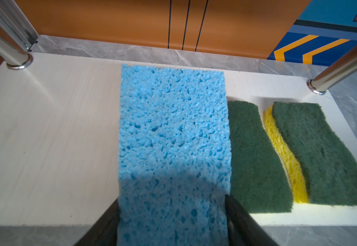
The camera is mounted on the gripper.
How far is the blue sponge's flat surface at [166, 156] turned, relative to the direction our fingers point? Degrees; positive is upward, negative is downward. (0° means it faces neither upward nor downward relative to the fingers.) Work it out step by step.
Normal (right, down, forward): (0.21, -0.22, -0.95)
Fingers: (-0.03, -0.46, 0.89)
Result: 40
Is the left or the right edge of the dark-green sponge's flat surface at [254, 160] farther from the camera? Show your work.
Normal (right, down, forward): (0.15, -0.42, -0.89)
Result: The right edge.
